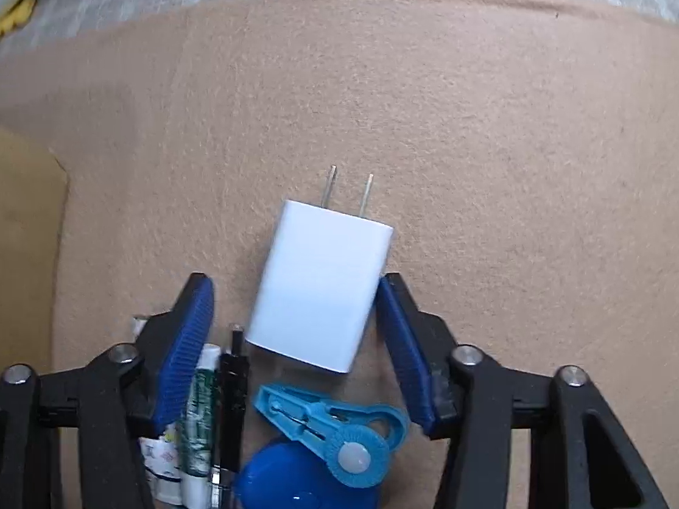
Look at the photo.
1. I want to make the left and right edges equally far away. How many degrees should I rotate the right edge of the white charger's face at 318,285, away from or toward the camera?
Turn it away from the camera by 7°.
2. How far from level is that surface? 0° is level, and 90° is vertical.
2°.
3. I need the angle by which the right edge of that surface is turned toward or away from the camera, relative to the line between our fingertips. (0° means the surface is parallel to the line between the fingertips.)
Toward the camera by 11°.
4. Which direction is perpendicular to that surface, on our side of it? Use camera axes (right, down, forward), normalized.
[-0.07, -0.09, -0.99]
